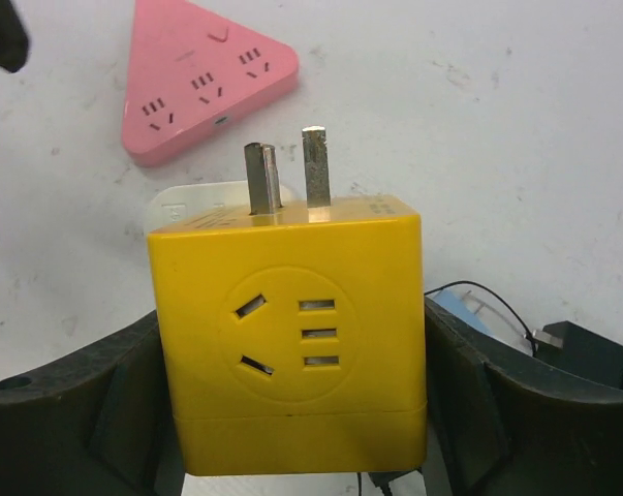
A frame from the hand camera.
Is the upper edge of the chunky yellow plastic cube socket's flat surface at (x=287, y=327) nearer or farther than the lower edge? nearer
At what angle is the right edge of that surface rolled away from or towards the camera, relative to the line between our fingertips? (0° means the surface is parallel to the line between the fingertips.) 3 degrees towards the camera
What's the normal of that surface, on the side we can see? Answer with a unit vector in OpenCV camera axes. x=-0.05, y=0.18, z=-0.98
